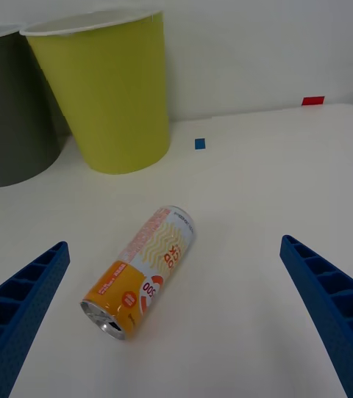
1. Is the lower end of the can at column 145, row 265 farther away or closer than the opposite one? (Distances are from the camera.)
closer
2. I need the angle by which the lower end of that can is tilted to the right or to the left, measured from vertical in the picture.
to the left by 35°
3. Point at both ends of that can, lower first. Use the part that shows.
column 101, row 329 and column 183, row 210
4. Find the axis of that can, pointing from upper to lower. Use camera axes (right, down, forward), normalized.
(-0.47, 0.64, -0.60)
